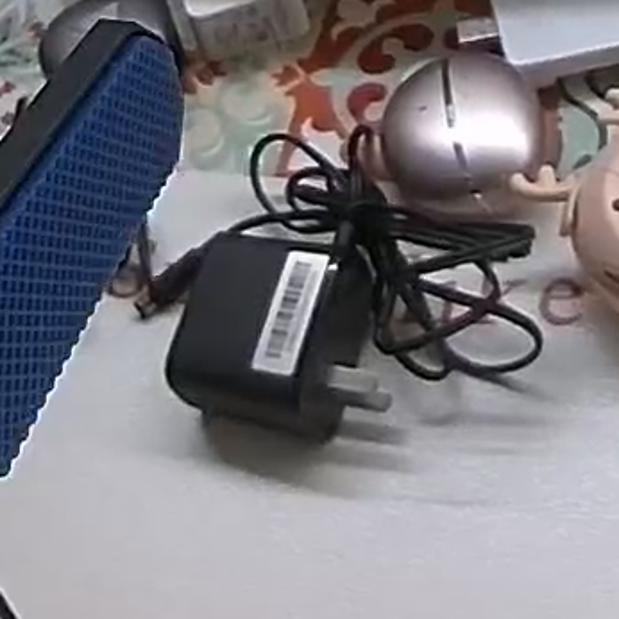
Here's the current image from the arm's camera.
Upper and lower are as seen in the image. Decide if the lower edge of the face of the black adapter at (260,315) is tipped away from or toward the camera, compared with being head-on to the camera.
Toward the camera.
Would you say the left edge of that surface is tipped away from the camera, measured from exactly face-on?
Yes.
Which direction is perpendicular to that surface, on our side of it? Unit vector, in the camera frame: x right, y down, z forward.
x=-0.43, y=-0.43, z=-0.79
